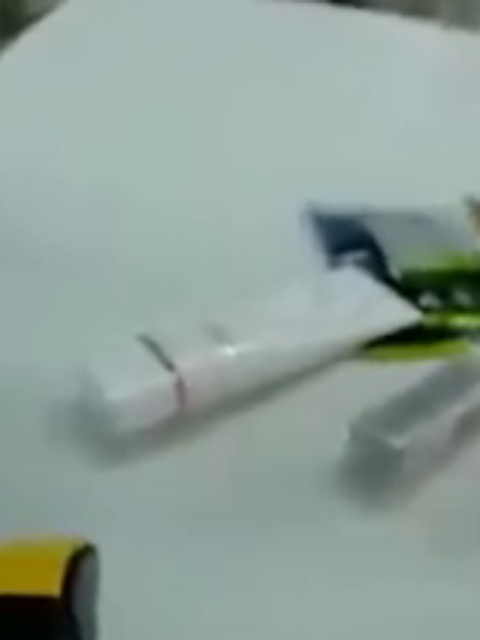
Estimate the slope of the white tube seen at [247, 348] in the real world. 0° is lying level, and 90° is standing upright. 6 degrees
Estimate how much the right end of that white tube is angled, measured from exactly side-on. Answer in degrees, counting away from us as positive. 38
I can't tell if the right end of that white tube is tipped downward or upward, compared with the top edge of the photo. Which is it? up
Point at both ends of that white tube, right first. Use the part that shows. [410, 286] and [84, 408]
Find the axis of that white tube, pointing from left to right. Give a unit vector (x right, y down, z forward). [0.78, -0.26, 0.57]
